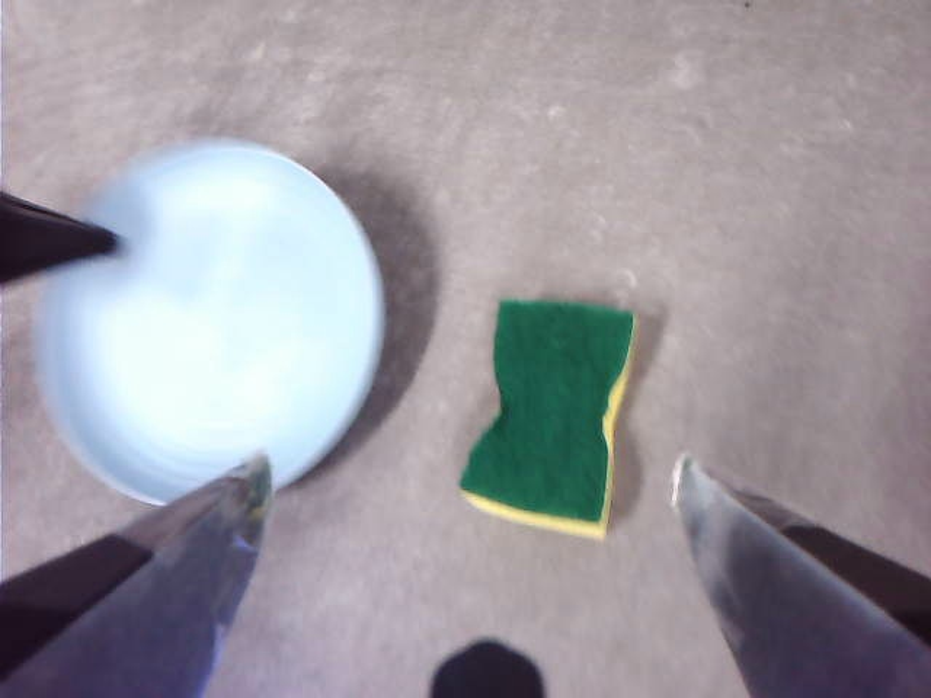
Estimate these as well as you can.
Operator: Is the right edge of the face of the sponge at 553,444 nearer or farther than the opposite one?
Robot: Nearer
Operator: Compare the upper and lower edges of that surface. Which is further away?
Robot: The upper edge
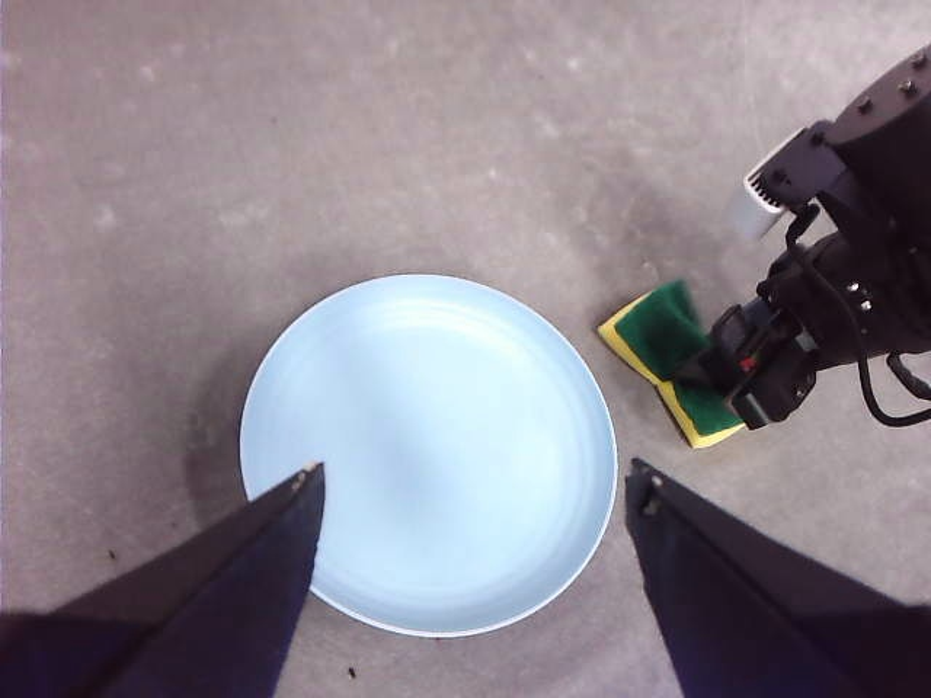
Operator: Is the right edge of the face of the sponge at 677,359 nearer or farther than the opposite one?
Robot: Nearer
